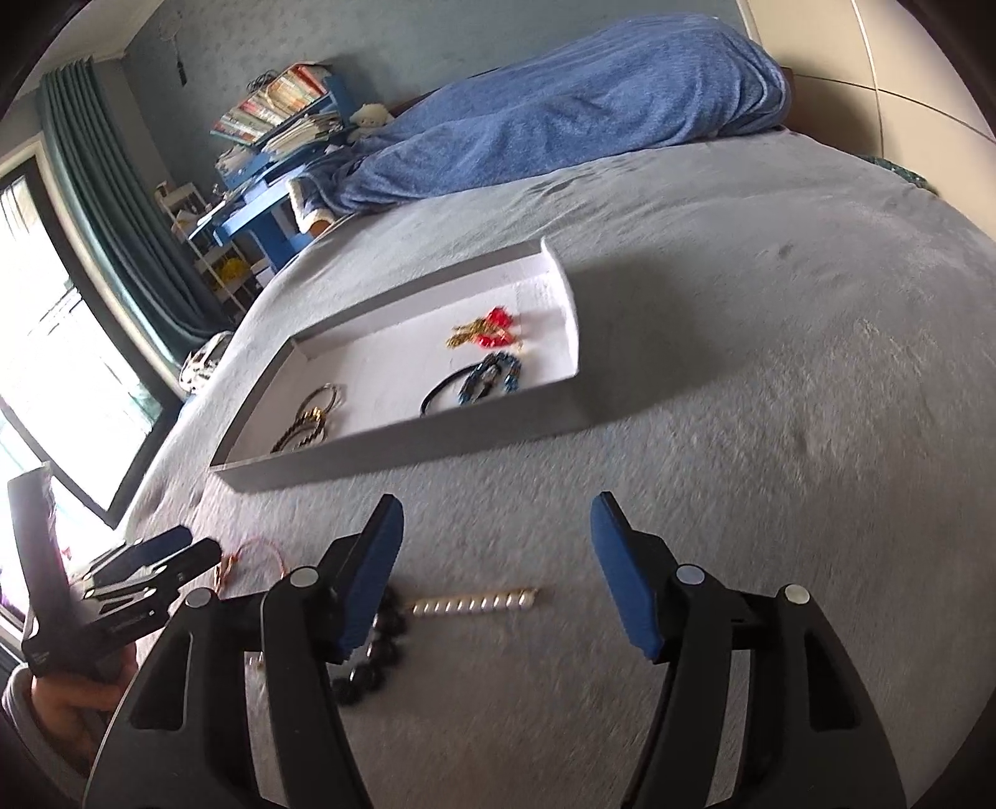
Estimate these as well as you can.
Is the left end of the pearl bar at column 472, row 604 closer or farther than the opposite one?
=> farther
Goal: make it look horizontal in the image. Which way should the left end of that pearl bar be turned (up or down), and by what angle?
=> turn it up by 6 degrees
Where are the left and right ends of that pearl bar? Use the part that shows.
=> column 404, row 609 and column 540, row 595
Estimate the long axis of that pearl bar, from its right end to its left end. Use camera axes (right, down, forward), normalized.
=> (-0.93, 0.27, 0.23)
